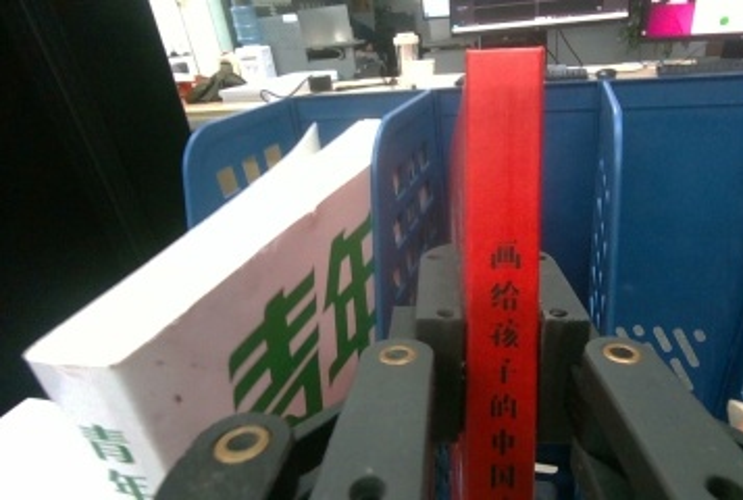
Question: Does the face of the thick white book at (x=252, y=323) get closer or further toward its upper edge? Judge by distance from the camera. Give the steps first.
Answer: Normal (right, down, forward): [0.93, 0.07, -0.37]
Result: closer

